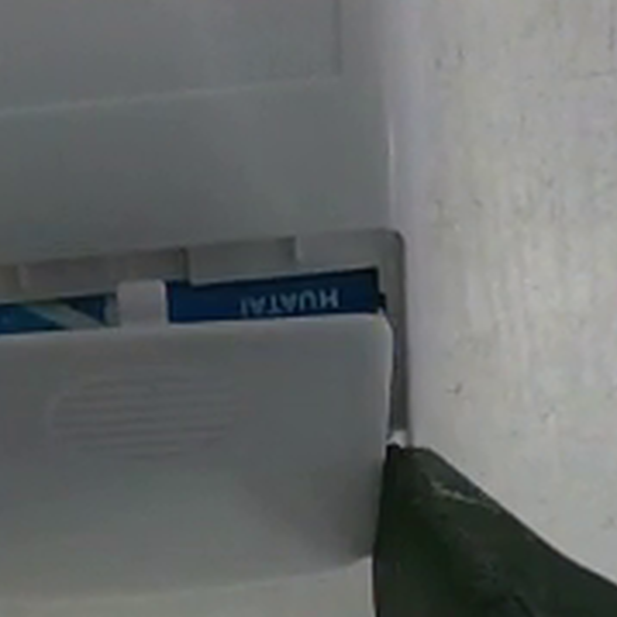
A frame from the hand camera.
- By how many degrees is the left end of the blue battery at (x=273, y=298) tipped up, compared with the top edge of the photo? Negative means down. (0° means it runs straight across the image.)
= -4
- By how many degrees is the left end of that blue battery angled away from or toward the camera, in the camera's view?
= toward by 8°
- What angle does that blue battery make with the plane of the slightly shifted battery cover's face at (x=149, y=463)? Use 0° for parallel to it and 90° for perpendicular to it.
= 4°
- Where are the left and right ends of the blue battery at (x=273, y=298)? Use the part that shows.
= (x=167, y=306) and (x=380, y=290)
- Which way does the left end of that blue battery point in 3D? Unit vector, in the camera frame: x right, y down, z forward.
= x=-0.98, y=0.08, z=-0.17
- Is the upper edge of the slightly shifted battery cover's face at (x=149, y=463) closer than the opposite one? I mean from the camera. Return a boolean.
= true
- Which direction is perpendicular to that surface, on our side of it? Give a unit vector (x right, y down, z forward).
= x=0.12, y=0.44, z=-0.89
